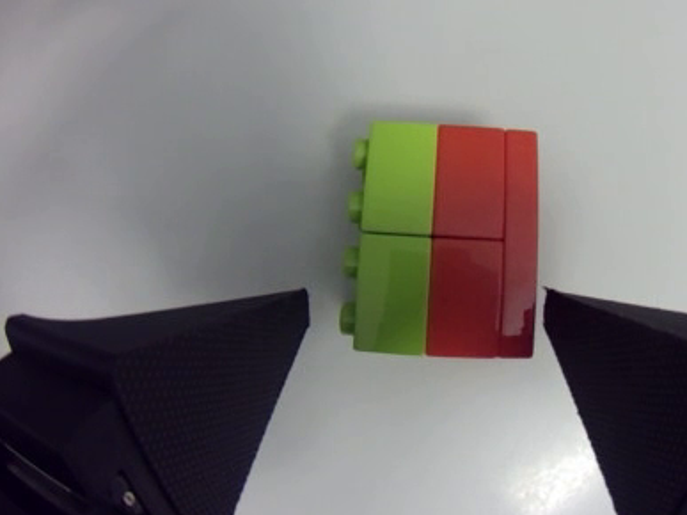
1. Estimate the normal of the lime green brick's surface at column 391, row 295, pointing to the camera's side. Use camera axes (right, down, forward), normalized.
[-0.21, -0.06, -0.98]
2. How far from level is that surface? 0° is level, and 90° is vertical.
0 degrees
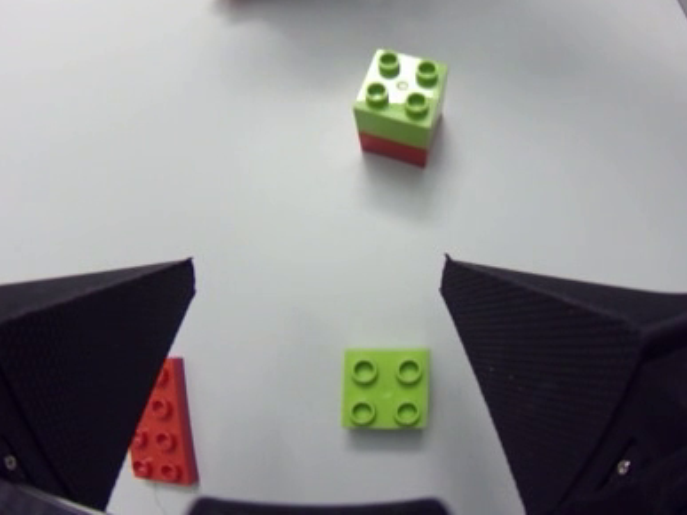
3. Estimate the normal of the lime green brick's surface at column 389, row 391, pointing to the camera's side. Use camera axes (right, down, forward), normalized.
[-0.12, -0.22, -0.97]
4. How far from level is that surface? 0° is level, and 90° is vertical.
2 degrees
